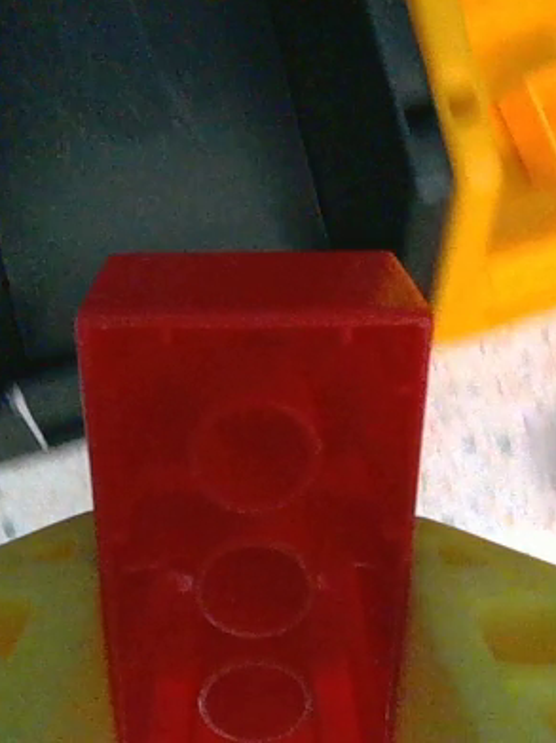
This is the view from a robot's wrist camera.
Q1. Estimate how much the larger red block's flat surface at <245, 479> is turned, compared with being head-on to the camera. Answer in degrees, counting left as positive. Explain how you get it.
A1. Normal (right, down, forward): (0.07, 0.40, -0.91)
Result: -2

